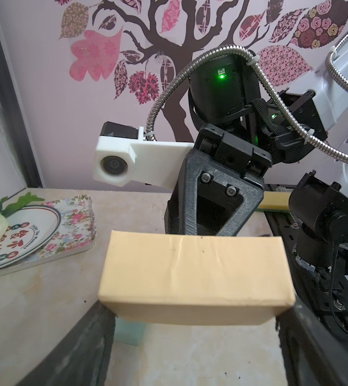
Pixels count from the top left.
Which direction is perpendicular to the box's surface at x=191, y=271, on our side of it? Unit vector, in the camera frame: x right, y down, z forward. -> x=-0.01, y=-0.57, z=-0.82
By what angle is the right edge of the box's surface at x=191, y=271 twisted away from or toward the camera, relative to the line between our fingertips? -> 3 deg away
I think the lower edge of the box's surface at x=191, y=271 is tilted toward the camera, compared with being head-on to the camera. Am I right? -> Yes
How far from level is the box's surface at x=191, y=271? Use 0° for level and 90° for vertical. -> 30 deg
